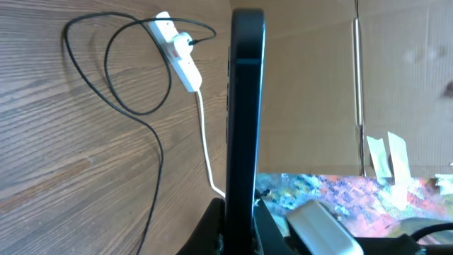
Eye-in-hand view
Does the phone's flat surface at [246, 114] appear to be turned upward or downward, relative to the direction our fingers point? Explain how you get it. Normal (right, down, forward): x=-0.01, y=0.23, z=-0.97
Fingers: x=0.01, y=-0.44, z=0.90
Result: upward
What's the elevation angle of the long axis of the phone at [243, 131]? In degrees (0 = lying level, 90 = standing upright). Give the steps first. Ends: lower [239, 254]; upper [247, 9]
Axis, upper to lower (right, down, forward): x=-0.02, y=0.98, z=0.22
Up: x=0.89, y=-0.06, z=-0.46
Result: 10°
